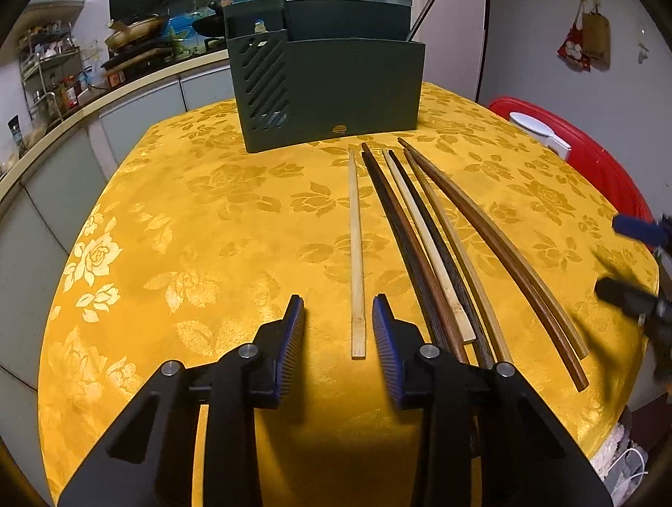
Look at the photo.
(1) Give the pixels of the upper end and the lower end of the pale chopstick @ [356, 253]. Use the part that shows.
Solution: [351, 148] and [359, 358]
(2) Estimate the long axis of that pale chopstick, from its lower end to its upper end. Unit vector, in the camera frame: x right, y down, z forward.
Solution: (0.02, -0.76, 0.65)
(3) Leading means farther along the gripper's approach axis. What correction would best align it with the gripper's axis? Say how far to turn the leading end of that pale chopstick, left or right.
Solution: Turn it left by 2°.
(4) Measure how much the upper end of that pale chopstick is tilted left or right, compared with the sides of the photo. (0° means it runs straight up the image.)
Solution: Left by 2°.
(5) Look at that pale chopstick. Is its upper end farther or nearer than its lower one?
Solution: Farther.
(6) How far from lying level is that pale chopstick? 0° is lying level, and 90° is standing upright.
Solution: 0°.
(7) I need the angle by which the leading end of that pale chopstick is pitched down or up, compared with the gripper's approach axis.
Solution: Up by 31°.
